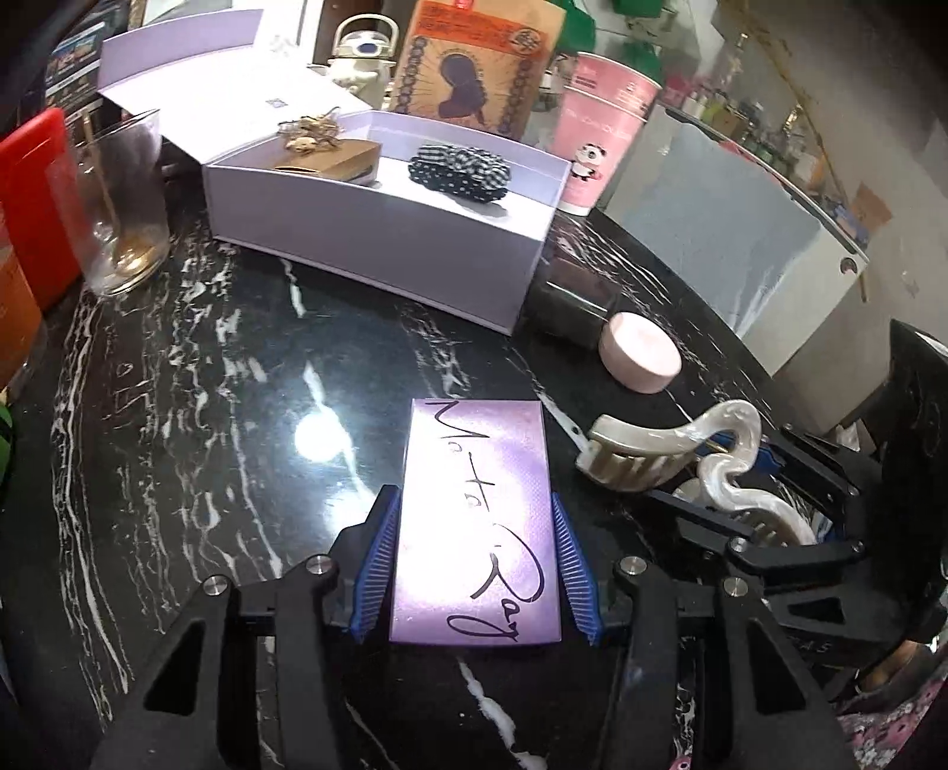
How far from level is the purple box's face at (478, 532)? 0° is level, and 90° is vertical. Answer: 10°
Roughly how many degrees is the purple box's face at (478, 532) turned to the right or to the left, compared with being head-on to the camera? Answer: 4° right
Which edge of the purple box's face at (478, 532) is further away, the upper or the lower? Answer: upper
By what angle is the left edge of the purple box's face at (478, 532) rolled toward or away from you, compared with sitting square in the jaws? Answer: 2° toward
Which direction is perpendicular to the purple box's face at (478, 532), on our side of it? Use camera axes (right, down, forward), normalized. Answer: x=0.06, y=-0.63, z=-0.77
